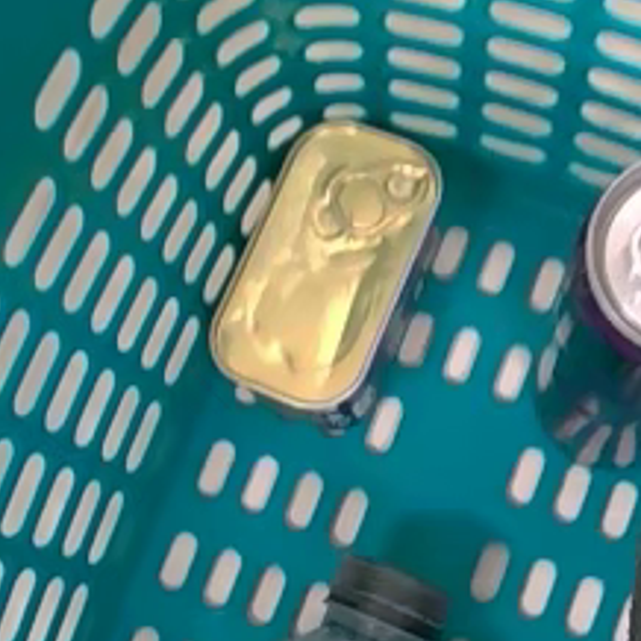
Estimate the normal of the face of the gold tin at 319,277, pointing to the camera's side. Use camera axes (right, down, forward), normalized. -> x=-0.10, y=-0.31, z=-0.94
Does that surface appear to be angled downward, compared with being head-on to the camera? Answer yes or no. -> No.
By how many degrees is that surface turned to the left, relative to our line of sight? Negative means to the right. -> 6
